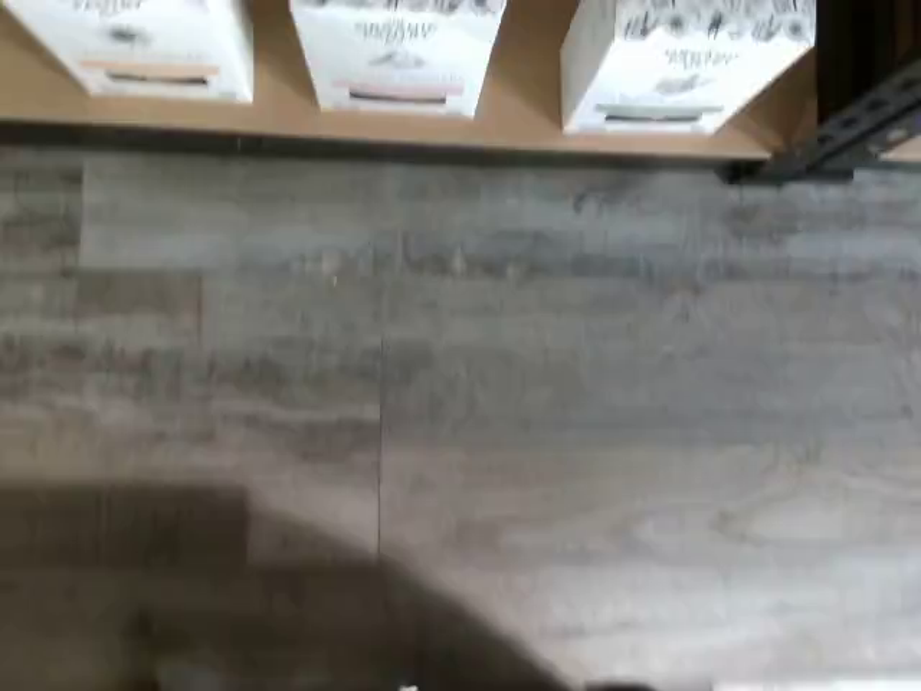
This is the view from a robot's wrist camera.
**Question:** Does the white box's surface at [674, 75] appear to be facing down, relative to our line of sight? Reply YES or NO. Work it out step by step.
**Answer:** Normal (right, down, forward): x=0.00, y=1.00, z=-0.07
Result: YES

